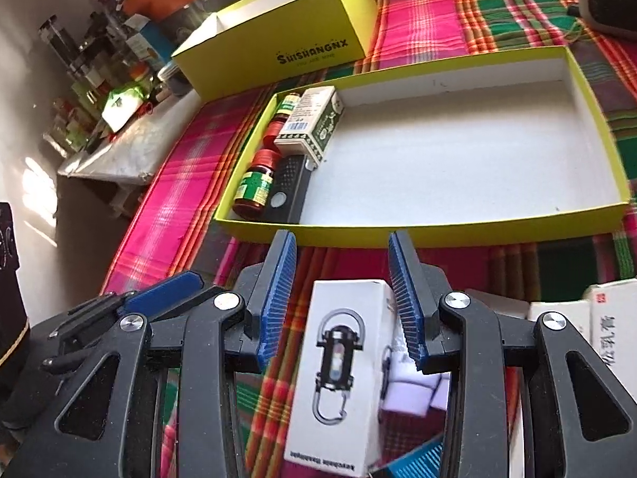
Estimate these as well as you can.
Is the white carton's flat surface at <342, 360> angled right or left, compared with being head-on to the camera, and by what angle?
left by 22°
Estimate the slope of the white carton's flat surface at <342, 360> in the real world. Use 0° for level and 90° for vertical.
2°
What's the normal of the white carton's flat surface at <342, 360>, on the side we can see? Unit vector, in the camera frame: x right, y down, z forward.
[-0.42, -0.44, -0.79]
